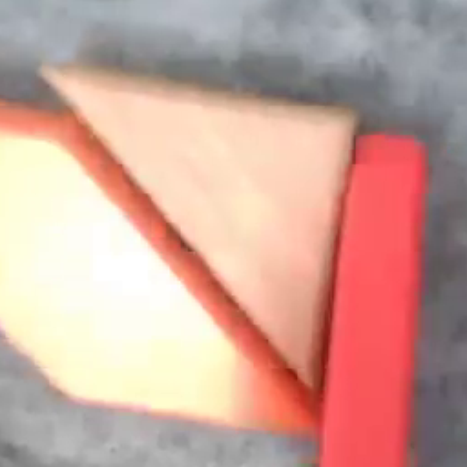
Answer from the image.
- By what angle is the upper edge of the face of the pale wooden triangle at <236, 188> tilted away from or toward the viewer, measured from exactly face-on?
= 14° toward the viewer
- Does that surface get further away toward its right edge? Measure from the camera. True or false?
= false
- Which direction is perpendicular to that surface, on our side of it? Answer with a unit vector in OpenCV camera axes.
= [-0.22, 0.28, -0.93]
